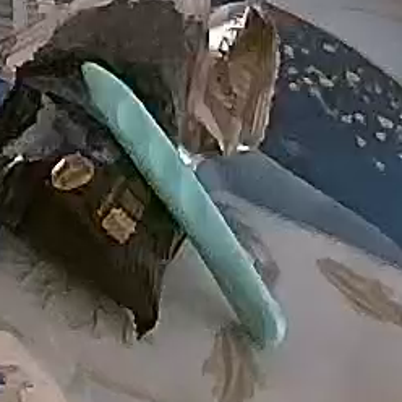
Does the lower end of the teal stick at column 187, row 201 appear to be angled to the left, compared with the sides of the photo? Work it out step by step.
Ends: lower column 280, row 344; upper column 90, row 60
Result: No
